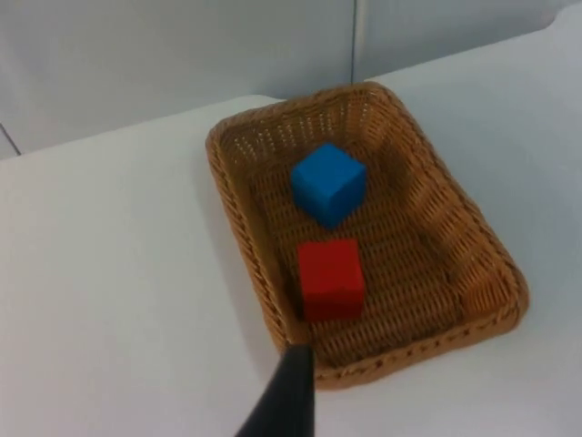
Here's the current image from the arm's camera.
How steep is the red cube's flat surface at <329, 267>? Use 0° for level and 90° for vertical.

0 degrees

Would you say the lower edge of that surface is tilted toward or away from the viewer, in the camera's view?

Toward

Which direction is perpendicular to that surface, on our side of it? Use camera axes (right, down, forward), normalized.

[-0.05, -0.59, -0.80]

